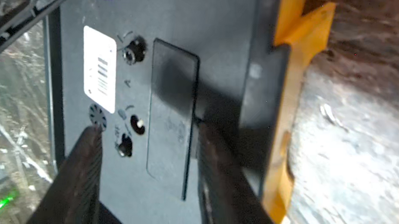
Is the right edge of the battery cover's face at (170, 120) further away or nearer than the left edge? Nearer
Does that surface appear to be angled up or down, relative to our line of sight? Down
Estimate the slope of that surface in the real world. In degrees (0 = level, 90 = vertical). 1 deg
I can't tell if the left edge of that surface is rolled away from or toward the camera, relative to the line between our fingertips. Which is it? Away
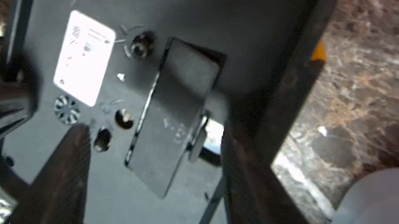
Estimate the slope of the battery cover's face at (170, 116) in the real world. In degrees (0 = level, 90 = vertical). 3 deg
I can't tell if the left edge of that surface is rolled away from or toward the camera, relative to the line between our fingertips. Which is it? Away
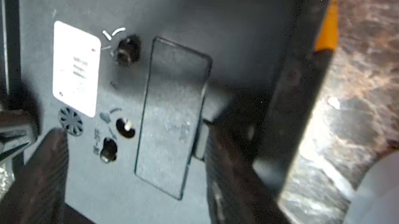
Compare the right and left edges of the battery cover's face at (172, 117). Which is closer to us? Right
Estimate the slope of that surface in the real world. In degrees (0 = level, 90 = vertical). 1 deg
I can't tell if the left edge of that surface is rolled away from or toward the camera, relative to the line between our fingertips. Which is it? Away
